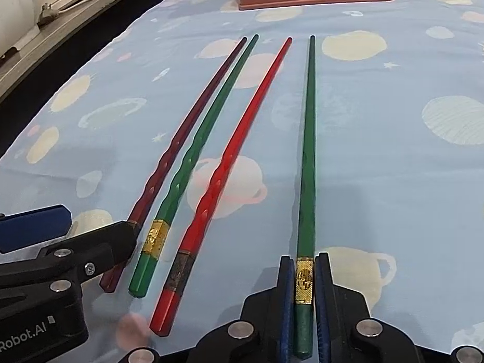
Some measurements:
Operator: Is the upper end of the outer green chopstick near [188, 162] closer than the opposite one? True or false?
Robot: False.
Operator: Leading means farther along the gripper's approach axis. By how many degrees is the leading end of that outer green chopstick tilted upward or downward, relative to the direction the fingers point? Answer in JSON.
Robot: {"direction": "up", "degrees": 37}
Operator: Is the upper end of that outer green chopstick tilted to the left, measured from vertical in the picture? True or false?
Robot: False.
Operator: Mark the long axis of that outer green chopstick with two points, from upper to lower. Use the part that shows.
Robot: [257, 35] and [135, 297]
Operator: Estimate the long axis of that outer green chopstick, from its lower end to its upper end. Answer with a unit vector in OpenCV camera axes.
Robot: [0.25, -0.77, 0.59]
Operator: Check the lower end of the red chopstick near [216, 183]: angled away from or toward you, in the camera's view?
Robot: Toward.
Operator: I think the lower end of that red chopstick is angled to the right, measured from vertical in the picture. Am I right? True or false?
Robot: False.
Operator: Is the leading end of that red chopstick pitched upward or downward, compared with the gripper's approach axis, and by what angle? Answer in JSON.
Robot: {"direction": "up", "degrees": 38}
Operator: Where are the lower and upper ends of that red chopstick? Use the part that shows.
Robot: [157, 334] and [290, 38]
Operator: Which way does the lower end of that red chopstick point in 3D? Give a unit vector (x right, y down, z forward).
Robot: [-0.31, 0.77, -0.56]
